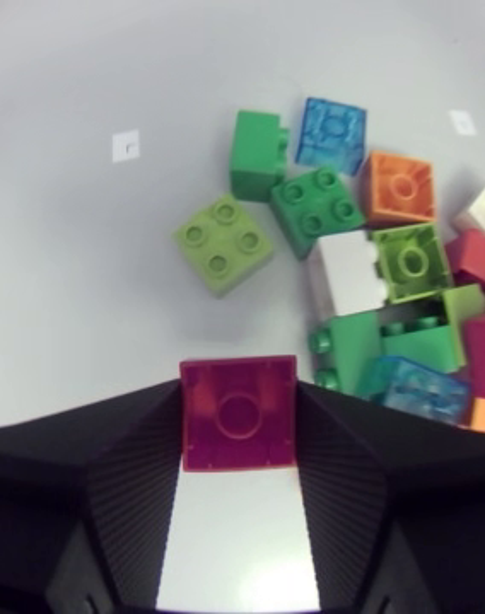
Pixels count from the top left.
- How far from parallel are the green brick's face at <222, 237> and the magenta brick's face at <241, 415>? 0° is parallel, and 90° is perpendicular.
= 12°
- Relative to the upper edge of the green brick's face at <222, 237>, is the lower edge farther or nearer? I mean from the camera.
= nearer
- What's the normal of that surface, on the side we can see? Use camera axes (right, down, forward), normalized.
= x=-0.01, y=-0.19, z=-0.98
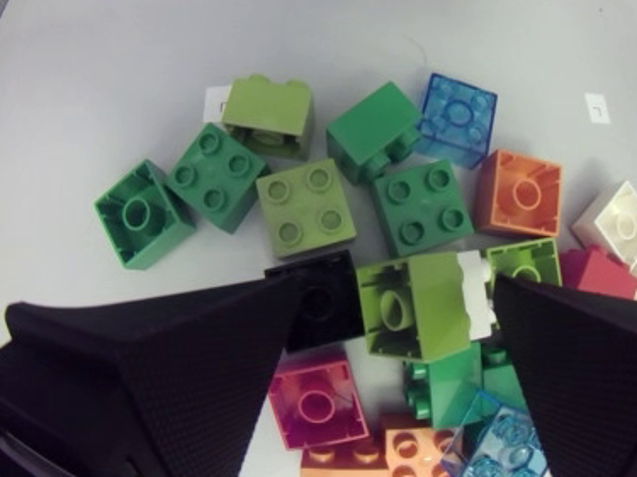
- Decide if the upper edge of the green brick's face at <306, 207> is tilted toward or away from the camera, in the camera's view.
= away from the camera
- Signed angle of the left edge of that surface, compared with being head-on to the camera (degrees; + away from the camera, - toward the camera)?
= 5
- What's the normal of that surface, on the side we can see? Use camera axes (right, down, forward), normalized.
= x=-0.05, y=-0.11, z=-0.99
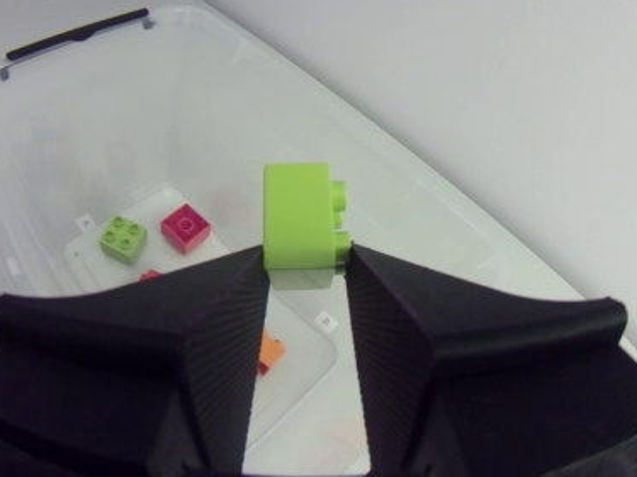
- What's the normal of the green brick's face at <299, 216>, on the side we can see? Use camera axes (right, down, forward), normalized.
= x=0.02, y=-0.28, z=-0.96
